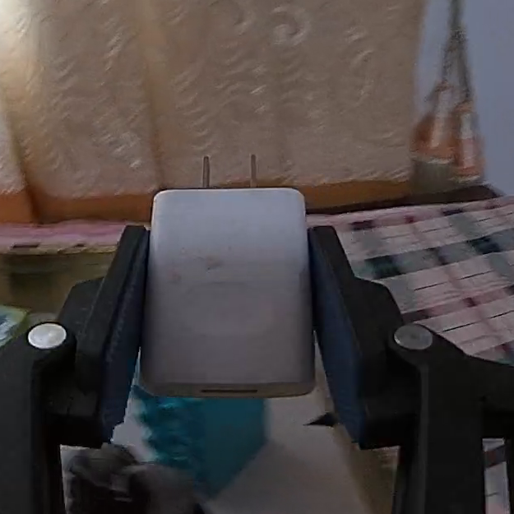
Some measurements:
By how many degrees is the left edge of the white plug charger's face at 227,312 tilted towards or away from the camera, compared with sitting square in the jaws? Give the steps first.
Normal (right, down, forward): (0.04, -0.23, -0.97)
Line between the fingertips: (1.00, -0.01, 0.06)
Result: 1° away from the camera
